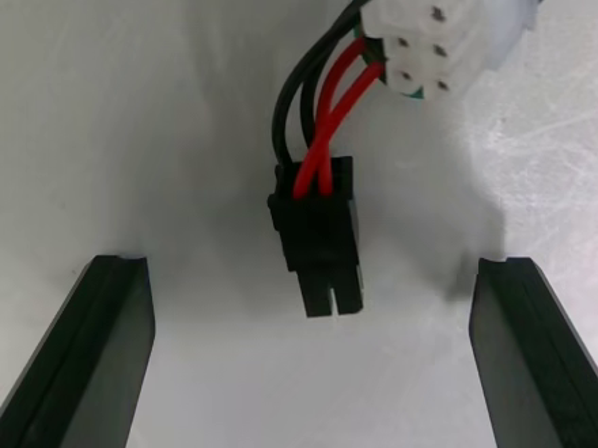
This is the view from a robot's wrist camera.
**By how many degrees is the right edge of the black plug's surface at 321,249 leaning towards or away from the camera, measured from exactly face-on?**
0°

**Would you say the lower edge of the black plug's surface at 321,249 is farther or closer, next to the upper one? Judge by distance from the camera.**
Farther

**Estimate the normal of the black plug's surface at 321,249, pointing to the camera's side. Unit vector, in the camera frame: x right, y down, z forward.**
[-0.04, 0.61, -0.79]

